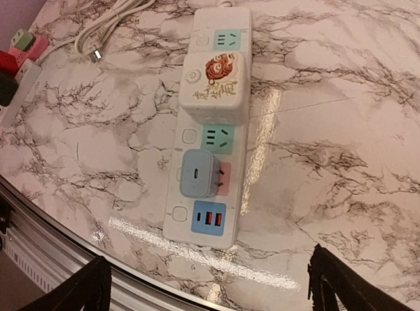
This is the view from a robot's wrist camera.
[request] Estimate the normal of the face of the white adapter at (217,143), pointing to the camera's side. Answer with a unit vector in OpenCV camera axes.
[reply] x=-0.20, y=-0.15, z=-0.97
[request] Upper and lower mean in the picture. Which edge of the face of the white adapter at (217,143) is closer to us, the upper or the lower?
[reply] Lower
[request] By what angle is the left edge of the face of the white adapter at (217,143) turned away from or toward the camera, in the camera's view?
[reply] 10° away
